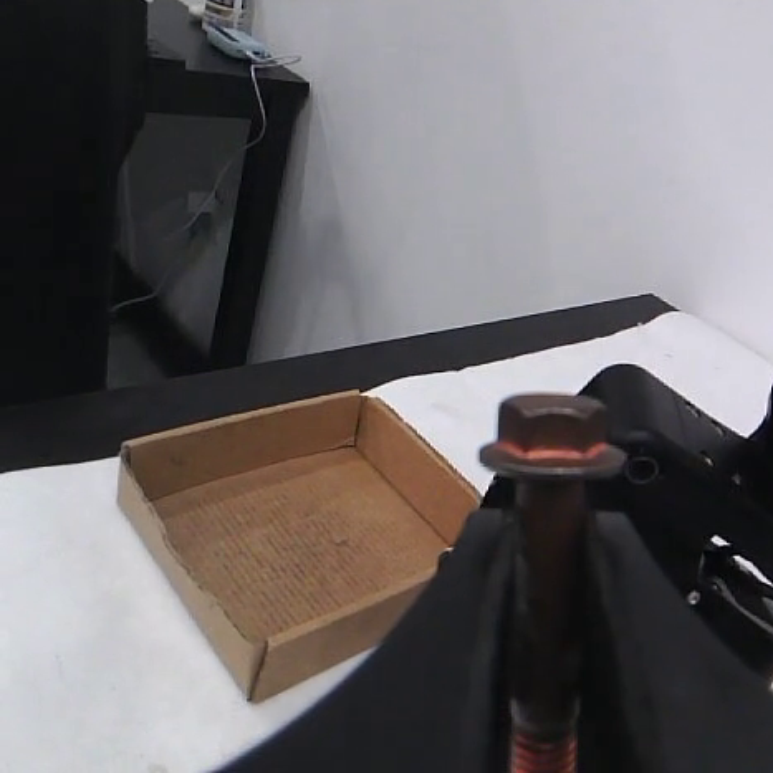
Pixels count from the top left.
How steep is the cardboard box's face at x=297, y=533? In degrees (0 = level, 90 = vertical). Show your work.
Normal (right, down, forward): (0.21, -0.83, -0.53)
Up: (0.21, -0.82, -0.53)
Result: 0°
